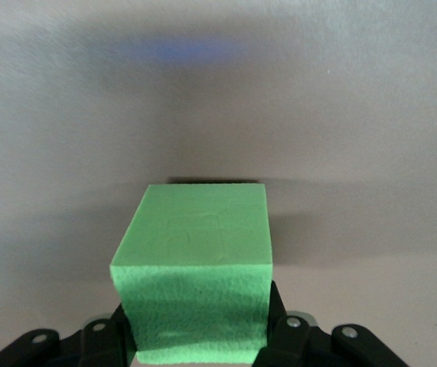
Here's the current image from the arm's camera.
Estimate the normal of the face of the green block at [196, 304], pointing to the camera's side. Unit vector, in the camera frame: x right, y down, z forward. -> (-0.02, 0.45, -0.89)
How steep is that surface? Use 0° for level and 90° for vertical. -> 5°
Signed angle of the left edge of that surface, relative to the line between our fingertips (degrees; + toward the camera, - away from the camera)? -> -1
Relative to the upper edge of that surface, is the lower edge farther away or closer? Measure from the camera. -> Farther away
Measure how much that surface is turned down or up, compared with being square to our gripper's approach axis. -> Down by 21°
